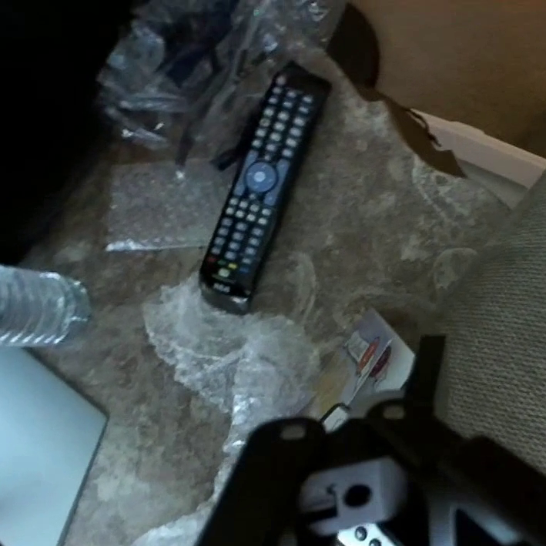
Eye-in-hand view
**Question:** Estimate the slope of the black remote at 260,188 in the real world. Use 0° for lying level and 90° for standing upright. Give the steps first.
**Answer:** Ends: upper 307,69; lower 214,307
Axis, lower to upper (right, down, forward): x=0.34, y=-0.94, z=0.00
Up: x=-0.53, y=-0.21, z=-0.82
Result: 1 degree

